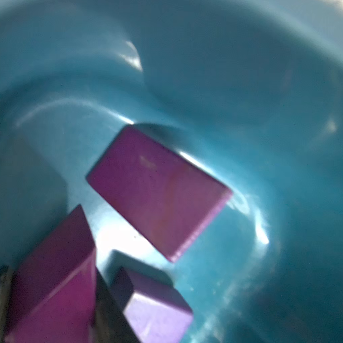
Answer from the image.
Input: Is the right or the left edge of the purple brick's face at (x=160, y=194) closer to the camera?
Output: right
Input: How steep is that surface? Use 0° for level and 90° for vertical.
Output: 42°
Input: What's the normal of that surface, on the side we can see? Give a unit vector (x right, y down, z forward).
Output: x=-0.13, y=-0.09, z=-0.99
